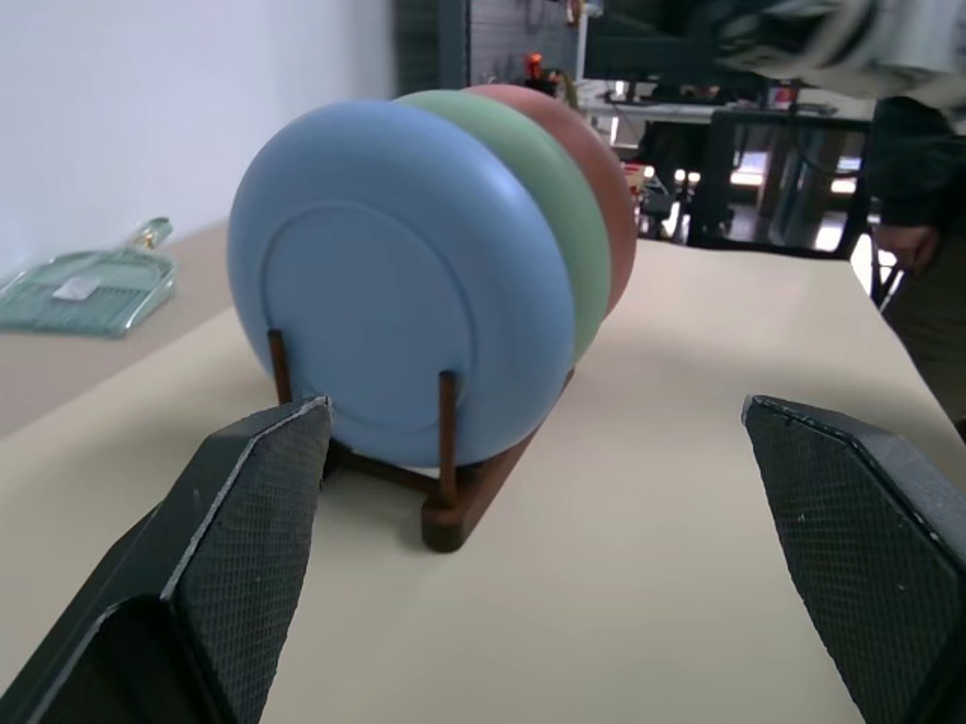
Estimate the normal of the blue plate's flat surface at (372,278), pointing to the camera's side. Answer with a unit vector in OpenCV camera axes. (-0.40, 0.42, -0.82)
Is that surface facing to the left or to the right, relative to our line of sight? left
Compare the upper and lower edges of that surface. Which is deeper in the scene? lower
